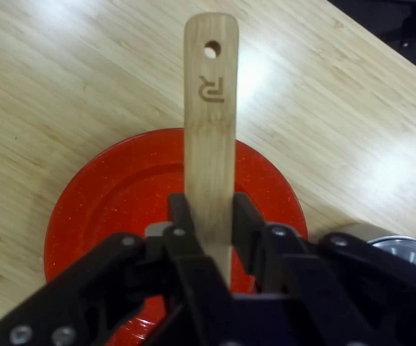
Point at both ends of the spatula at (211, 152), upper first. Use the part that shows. (209, 12) and (214, 286)
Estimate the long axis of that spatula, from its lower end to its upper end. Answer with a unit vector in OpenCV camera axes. (-0.02, -0.98, -0.18)
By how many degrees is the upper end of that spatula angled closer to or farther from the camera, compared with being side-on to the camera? 8° closer to the camera
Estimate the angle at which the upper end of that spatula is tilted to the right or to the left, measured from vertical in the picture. 1° to the left
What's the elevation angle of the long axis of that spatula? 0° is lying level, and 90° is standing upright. 0°
